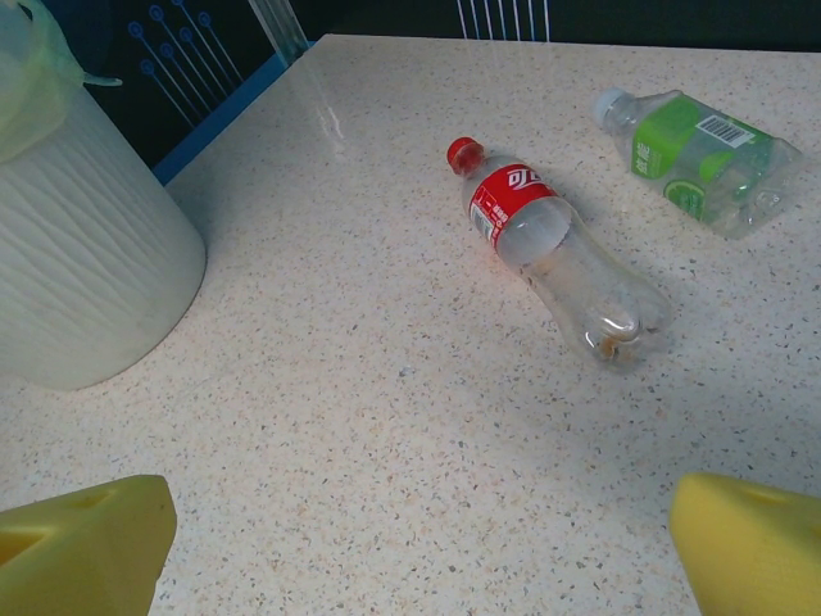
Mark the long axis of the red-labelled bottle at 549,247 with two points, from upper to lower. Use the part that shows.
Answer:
457,139 and 644,360
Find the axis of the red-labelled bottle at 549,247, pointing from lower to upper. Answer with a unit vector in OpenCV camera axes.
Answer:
x=-0.43, y=-0.73, z=0.53
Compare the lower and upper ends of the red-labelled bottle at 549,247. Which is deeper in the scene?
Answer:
Upper.
